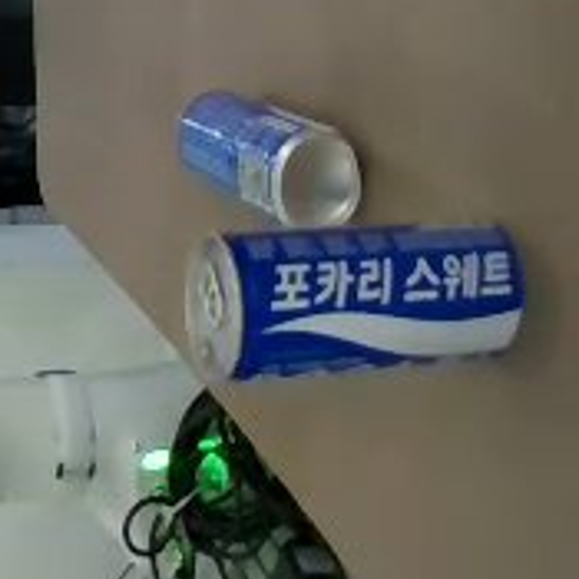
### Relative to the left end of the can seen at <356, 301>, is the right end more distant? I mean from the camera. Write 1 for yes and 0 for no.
1

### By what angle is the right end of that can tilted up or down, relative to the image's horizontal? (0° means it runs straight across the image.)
Up by 4°

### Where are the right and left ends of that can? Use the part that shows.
<523, 290> and <186, 312>

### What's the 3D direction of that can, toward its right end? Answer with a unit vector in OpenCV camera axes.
(0.91, -0.05, 0.42)

